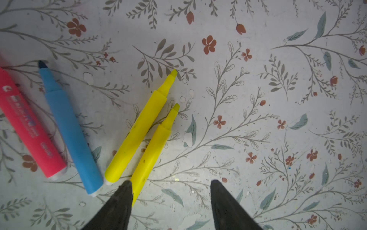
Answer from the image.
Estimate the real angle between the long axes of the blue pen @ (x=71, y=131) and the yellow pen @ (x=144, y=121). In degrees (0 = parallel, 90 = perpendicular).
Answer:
51°
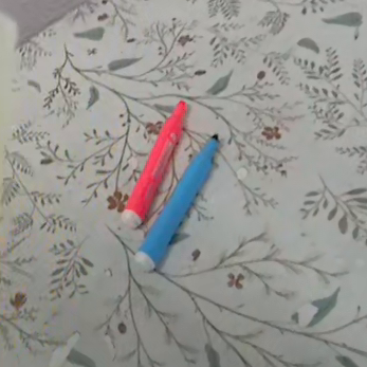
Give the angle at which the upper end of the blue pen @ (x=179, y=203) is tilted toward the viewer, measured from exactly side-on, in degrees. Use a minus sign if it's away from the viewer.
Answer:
-33
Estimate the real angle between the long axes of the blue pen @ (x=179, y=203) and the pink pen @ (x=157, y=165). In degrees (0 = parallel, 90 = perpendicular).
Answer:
7°
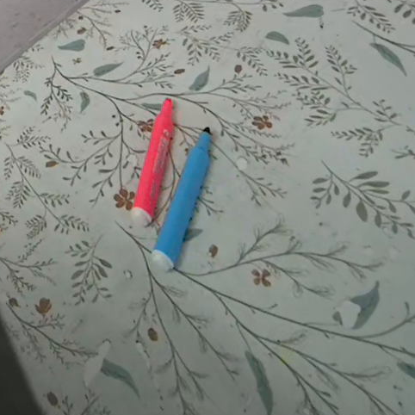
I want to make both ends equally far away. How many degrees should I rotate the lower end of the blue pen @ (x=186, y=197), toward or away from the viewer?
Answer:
turn it 34° away from the viewer
